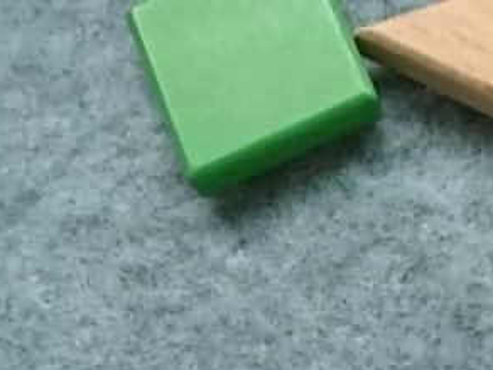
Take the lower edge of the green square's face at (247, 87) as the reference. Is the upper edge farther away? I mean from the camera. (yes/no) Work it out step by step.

Normal (right, down, forward): x=-0.27, y=-0.34, z=-0.90
Result: Yes

